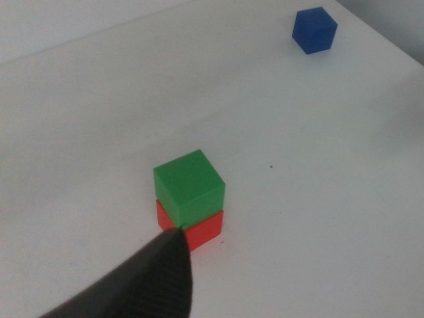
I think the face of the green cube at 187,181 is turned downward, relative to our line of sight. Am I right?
No
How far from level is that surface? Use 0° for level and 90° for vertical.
2 degrees
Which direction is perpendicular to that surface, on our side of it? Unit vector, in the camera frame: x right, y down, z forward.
x=0.04, y=-0.61, z=-0.79
